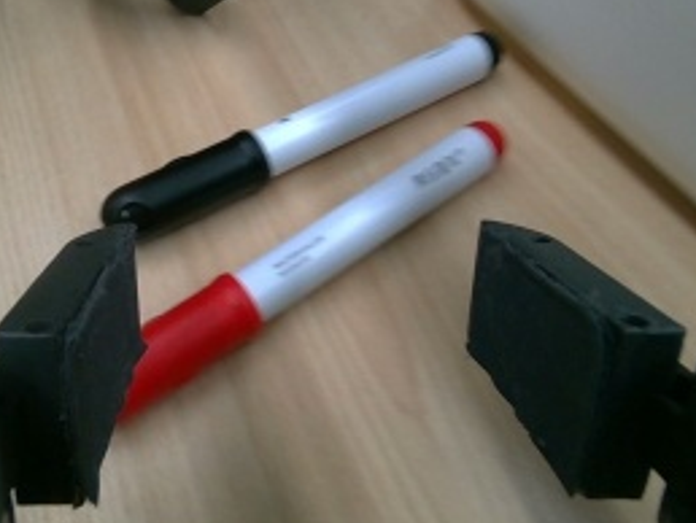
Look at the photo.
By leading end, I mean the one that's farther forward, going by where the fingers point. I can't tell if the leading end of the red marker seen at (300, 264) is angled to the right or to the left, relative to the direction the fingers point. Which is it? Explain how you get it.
Ends: right (499, 131); left (104, 395)
Axis, left to right (right, down, forward): x=0.76, y=-0.53, z=0.38
Fingers: x=-0.15, y=-0.37, z=0.92
Result: to the right
